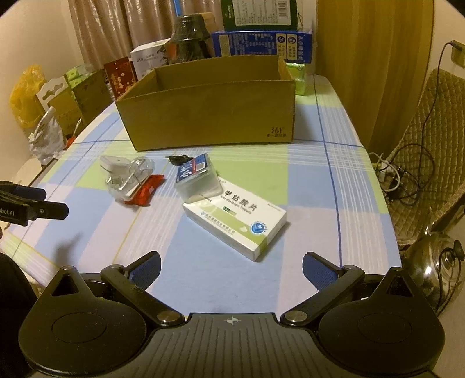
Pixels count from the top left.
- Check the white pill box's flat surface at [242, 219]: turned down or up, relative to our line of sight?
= Up
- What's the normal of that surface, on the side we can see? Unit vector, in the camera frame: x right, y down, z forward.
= [-0.09, -0.69, -0.71]
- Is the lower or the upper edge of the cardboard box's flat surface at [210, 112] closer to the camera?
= The upper edge
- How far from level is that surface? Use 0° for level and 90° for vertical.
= 89°
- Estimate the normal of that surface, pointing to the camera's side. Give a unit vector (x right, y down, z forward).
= [-0.06, 0.74, -0.67]
